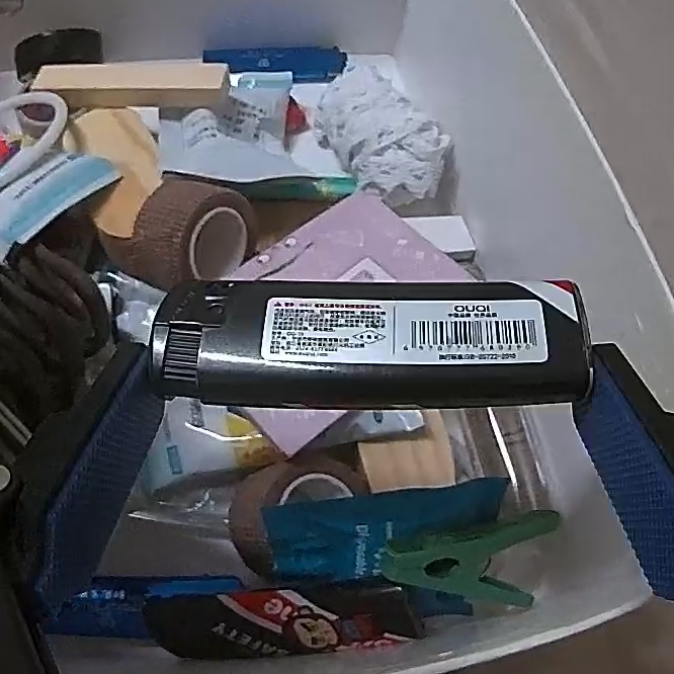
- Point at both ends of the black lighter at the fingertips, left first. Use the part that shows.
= (146,341) and (593,343)
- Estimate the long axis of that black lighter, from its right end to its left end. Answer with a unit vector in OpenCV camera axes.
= (-1.00, -0.01, 0.09)
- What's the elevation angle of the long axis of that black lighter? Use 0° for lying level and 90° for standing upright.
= 10 degrees
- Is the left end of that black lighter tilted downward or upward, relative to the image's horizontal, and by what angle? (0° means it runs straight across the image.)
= 0 degrees
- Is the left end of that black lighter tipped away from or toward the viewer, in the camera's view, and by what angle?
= 2 degrees away
